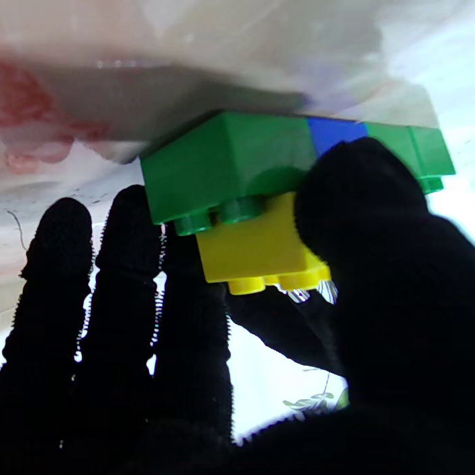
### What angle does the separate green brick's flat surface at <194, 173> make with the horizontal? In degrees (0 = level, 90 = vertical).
90 deg.

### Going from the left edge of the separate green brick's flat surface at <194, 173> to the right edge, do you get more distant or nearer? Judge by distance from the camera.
Nearer.

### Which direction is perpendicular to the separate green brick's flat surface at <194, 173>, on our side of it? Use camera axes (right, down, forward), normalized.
[-0.53, 0.06, -0.84]

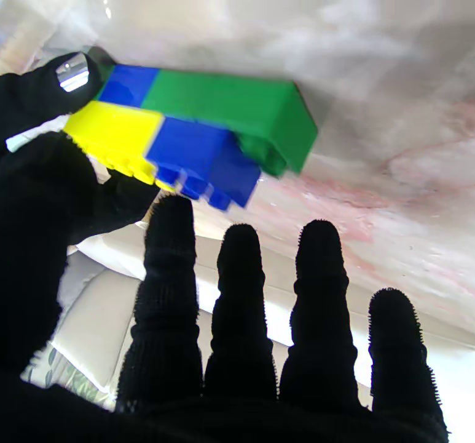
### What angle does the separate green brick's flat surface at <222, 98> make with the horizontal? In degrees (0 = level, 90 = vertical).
86 deg.

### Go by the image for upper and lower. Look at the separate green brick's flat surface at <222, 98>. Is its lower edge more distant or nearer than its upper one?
Nearer.

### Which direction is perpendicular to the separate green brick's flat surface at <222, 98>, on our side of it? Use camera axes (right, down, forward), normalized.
[-0.40, -0.41, -0.82]

